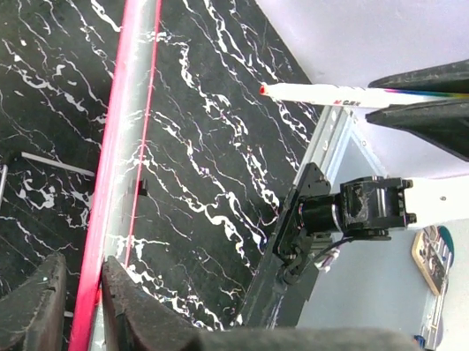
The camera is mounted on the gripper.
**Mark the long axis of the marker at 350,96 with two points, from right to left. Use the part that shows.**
467,99 and 259,92

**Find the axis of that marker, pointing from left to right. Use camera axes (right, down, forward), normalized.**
[0.90, 0.03, 0.43]

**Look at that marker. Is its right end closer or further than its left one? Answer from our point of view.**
further

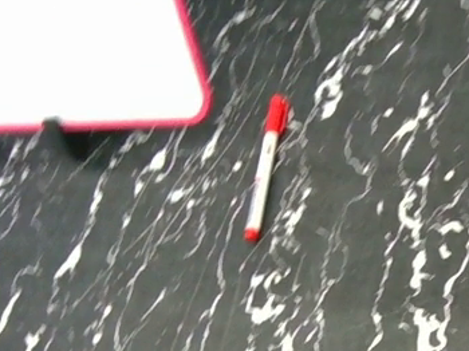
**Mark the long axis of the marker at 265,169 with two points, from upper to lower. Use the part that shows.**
280,95 and 250,241

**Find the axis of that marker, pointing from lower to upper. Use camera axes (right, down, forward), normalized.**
[0.21, -0.81, 0.55]

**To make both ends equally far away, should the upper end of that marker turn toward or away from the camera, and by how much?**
turn it toward the camera by 35 degrees

